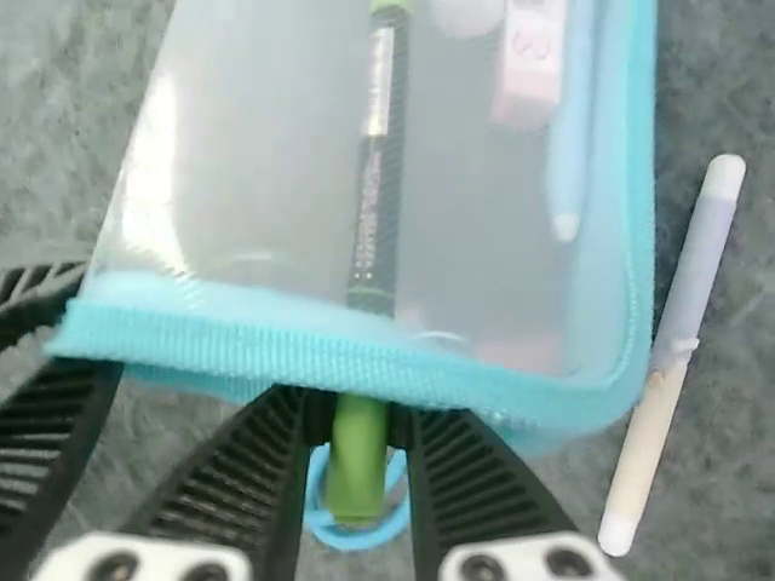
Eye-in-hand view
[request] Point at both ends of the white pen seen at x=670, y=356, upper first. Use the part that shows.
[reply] x=730, y=154 and x=610, y=554
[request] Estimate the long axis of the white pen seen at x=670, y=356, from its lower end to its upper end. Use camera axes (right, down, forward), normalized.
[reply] (0.28, -0.96, -0.02)
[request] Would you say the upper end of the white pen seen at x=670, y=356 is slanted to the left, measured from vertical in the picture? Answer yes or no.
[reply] No
